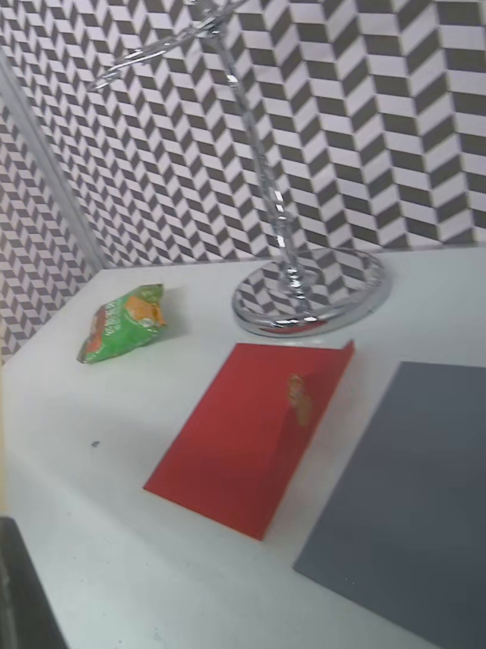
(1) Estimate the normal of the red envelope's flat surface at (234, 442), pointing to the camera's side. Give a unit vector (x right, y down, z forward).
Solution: [-0.29, -0.78, -0.55]
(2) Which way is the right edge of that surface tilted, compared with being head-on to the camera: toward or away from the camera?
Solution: Toward.
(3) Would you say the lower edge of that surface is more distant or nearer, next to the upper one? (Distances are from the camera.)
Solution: Nearer.
